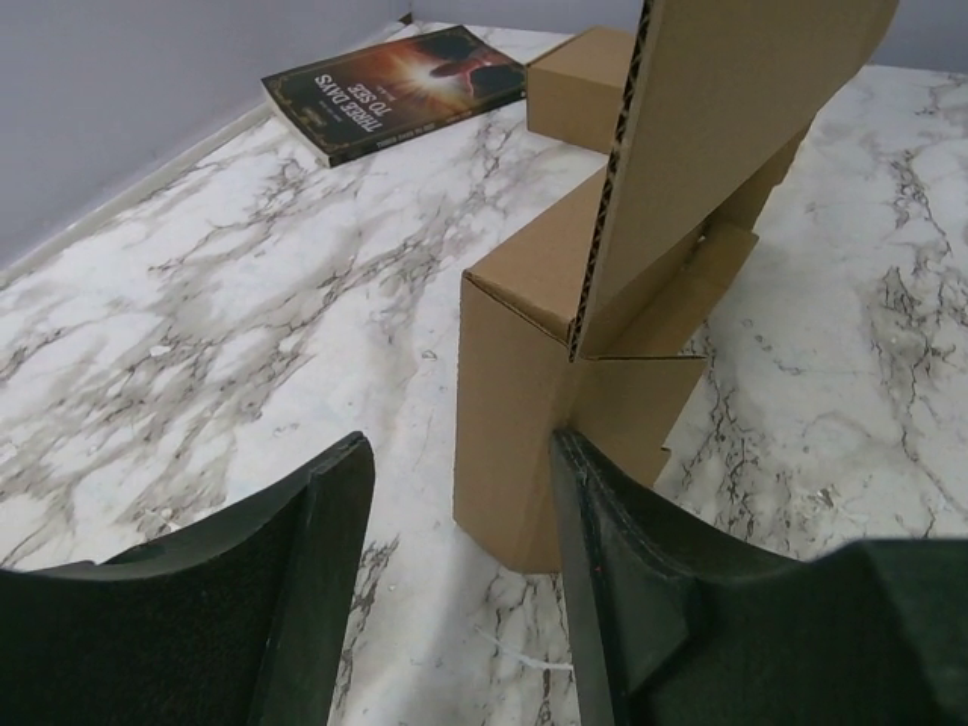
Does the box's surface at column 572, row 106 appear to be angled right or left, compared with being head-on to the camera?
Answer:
left
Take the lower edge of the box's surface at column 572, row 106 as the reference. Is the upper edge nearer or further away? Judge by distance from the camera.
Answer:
nearer
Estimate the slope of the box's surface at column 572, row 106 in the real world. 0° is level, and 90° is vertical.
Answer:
90 degrees
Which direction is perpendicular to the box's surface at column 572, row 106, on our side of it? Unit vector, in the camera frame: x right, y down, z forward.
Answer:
x=-0.64, y=0.59, z=-0.49
